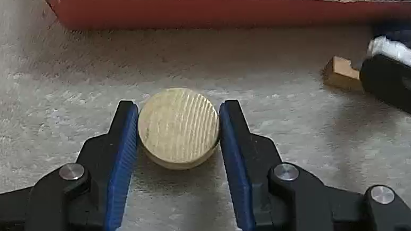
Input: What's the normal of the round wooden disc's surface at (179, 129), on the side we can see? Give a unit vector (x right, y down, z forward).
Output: [0.13, -0.28, -0.95]
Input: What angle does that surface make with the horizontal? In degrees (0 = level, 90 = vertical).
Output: 7 degrees
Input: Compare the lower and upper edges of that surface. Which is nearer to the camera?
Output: lower
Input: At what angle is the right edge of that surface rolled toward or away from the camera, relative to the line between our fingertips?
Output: away by 2 degrees
